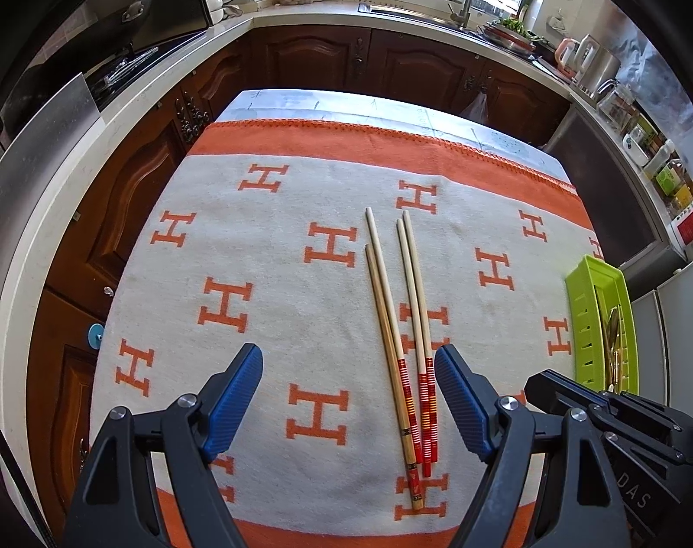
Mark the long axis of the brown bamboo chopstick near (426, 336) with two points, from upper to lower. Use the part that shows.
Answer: (405, 209) and (435, 462)
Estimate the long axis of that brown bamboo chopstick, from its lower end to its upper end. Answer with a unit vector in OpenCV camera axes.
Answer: x=-0.04, y=-0.90, z=0.44
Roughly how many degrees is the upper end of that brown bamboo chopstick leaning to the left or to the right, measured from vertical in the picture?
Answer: 7 deg left
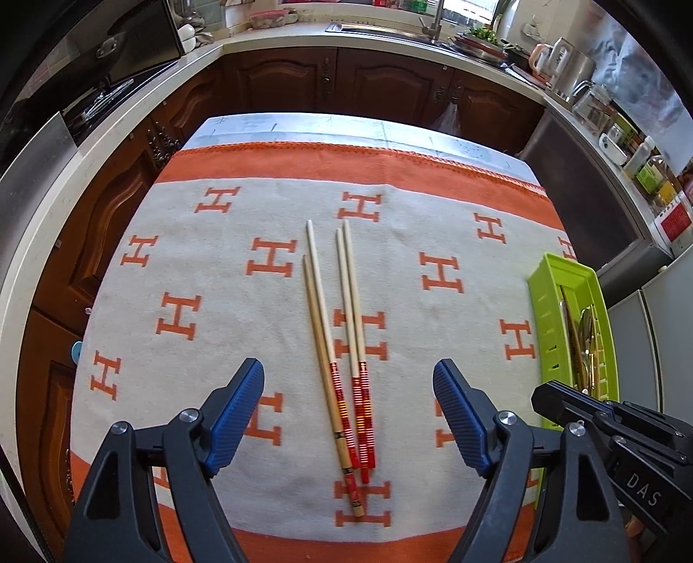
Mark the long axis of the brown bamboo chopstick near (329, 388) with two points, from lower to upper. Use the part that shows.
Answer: (358, 516) and (305, 256)
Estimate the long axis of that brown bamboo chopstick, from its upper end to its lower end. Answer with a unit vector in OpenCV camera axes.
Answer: x=0.21, y=0.86, z=-0.46
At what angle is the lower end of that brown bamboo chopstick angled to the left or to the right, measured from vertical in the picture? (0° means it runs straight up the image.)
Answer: 12 deg right
